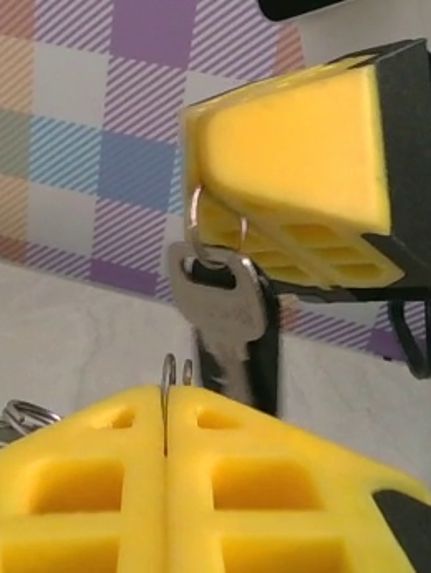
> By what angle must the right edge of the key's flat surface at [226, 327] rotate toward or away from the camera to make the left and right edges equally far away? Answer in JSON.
{"turn": "away", "degrees": 25}
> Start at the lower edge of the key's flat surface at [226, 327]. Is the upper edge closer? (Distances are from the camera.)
yes
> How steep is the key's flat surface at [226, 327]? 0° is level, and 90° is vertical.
89 degrees
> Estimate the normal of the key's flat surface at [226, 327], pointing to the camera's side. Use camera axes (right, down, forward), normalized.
(-0.38, 0.47, -0.80)
